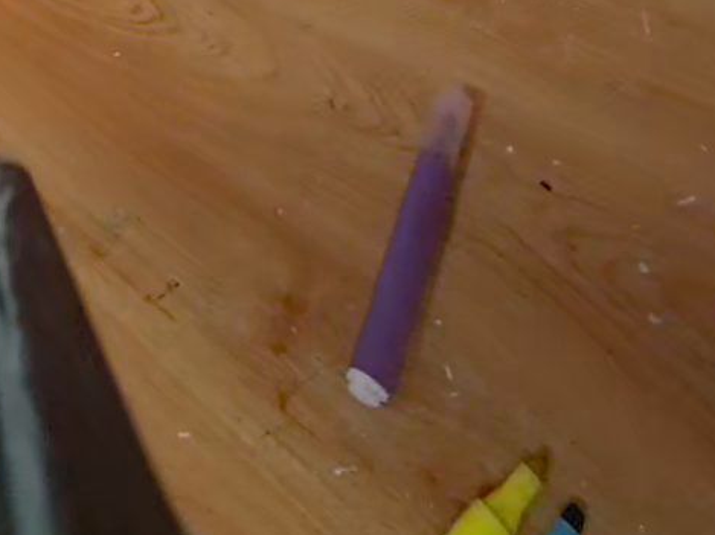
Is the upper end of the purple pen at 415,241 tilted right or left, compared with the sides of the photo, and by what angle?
17° right
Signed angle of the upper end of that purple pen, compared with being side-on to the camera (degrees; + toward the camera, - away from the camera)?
-27
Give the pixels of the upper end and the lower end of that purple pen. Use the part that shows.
461,87 and 366,406
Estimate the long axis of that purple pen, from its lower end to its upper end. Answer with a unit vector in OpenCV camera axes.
[0.38, -0.83, 0.42]
